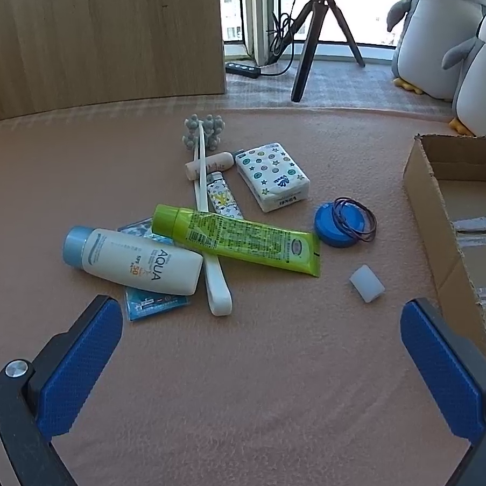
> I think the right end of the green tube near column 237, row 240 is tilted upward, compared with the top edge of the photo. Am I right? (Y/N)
N
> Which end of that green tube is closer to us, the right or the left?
left
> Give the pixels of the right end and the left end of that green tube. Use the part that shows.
column 322, row 258 and column 152, row 219
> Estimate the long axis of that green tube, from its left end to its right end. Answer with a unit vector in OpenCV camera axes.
[0.96, 0.21, 0.16]
